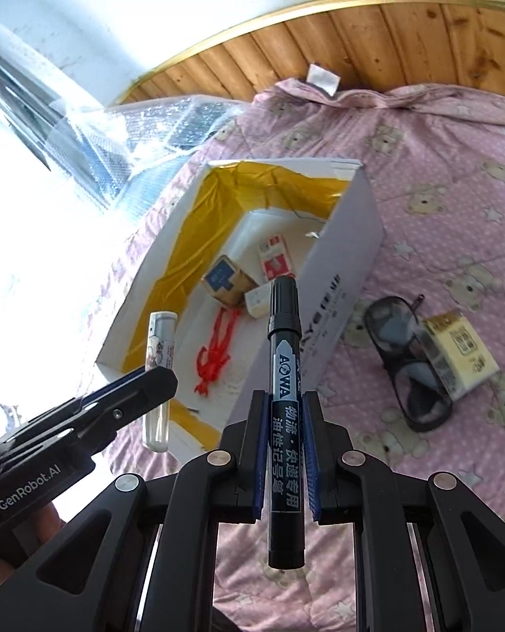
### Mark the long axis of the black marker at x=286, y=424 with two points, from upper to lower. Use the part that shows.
x=283, y=276 and x=288, y=569

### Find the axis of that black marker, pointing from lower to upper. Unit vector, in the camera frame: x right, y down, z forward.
[0.05, -0.81, 0.58]

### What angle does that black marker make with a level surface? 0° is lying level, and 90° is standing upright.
10 degrees

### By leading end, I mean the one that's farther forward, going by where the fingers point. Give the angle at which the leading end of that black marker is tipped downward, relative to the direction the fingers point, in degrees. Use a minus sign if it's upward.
-41

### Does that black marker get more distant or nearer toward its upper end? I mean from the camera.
more distant

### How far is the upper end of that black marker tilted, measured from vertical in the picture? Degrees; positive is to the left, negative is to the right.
1

